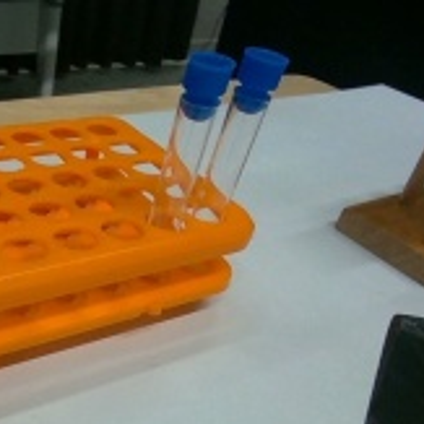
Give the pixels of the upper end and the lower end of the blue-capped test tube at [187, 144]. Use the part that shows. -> [213, 52] and [163, 227]
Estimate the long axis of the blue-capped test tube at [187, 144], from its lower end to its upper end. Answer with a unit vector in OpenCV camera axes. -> [0.26, -0.82, -0.51]
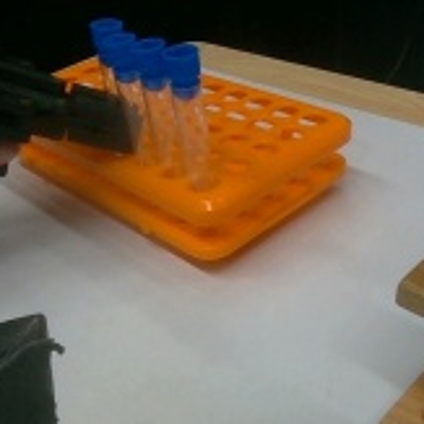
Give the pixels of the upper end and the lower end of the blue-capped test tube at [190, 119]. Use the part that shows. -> [180, 44] and [200, 189]
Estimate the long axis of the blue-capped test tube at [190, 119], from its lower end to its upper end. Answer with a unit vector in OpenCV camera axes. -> [-0.10, -0.79, -0.61]
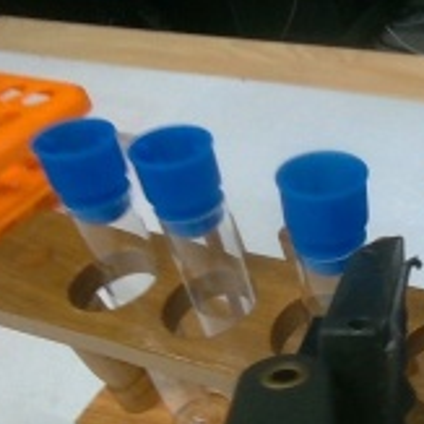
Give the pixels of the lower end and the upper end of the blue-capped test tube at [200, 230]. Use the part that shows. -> [237, 327] and [161, 128]
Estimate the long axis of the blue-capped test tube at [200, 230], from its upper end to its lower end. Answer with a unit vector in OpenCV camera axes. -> [0.26, 0.82, 0.52]
